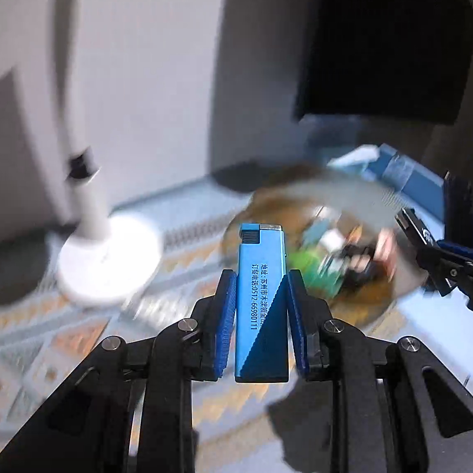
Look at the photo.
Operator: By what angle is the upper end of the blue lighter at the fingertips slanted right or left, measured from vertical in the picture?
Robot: 0 deg
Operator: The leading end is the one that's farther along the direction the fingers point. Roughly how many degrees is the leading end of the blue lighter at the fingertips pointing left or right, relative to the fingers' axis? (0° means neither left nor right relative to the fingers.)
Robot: right by 1 deg
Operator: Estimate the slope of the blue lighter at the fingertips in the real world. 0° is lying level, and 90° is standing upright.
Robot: 11 deg
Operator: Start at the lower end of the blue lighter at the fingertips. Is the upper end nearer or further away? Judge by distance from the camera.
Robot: further away
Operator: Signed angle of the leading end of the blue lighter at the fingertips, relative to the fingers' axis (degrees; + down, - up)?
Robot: -35
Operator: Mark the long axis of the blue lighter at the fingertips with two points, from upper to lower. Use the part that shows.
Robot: 261,223 and 260,382
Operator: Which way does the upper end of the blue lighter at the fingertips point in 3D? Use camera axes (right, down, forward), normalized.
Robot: (0.06, -0.83, 0.55)
